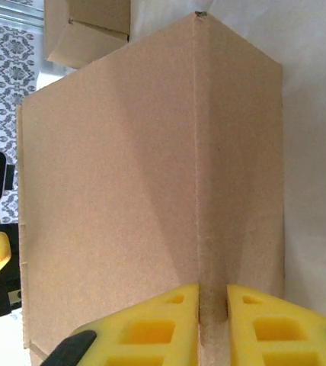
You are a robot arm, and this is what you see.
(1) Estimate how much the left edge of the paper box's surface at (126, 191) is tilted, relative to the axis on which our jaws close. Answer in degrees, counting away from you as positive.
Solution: 39
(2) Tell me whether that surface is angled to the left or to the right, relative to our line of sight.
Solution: Left
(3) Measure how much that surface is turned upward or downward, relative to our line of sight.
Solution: Down by 5 degrees
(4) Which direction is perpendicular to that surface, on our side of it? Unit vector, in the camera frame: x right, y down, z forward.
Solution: [-0.74, 0.03, -0.67]
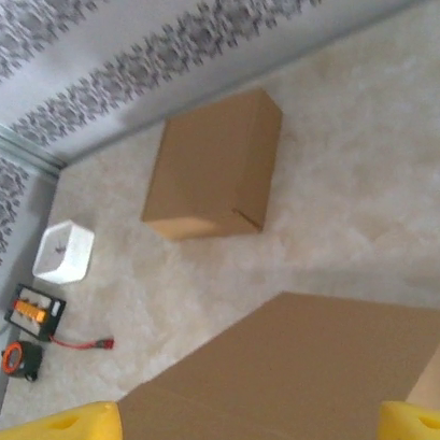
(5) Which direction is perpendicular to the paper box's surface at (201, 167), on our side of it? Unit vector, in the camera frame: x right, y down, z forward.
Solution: [-0.61, -0.39, -0.69]
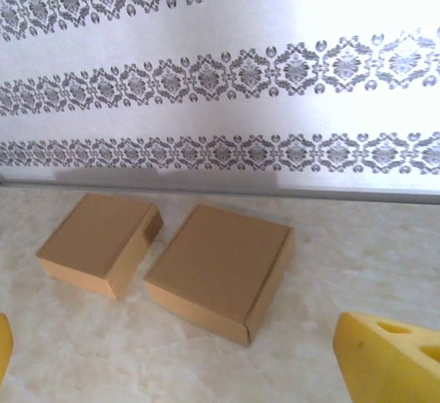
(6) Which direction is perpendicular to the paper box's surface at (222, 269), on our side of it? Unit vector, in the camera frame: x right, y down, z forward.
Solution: [-0.15, -0.71, -0.69]
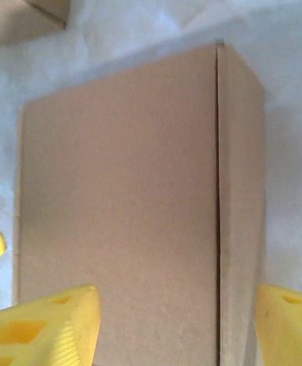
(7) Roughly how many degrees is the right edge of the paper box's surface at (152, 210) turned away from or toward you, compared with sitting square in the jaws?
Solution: Toward by 33 degrees
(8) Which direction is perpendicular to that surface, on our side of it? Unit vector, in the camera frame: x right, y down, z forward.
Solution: [-0.61, -0.06, -0.79]
